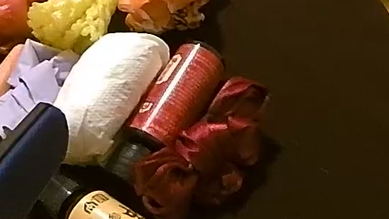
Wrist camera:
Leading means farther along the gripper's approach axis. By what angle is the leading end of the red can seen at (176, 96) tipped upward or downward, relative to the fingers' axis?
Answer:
Up by 24°.
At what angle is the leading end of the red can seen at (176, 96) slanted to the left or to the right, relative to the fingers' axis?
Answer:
Right by 30°.
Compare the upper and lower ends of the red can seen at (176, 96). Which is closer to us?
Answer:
Lower.
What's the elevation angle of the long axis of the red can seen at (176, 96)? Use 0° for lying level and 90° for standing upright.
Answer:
2°.
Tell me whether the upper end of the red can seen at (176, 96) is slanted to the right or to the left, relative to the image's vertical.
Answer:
Right.
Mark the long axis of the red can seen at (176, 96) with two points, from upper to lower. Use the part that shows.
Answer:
(213, 49) and (140, 144)
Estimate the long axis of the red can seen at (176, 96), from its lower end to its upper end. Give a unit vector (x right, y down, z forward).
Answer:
[0.52, -0.73, 0.45]
